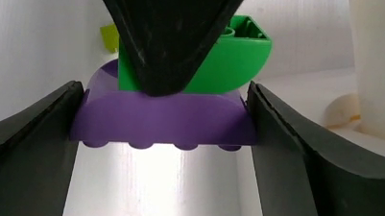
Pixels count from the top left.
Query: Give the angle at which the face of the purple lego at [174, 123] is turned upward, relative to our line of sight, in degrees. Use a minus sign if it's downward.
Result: -24
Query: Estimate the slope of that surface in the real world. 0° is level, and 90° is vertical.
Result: 16 degrees
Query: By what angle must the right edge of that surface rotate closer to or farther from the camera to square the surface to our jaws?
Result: turn it 6 degrees closer to the camera
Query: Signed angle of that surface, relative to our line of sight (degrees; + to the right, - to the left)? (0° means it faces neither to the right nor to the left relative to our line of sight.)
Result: 5
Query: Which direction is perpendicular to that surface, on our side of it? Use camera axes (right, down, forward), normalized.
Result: x=0.12, y=0.38, z=-0.92
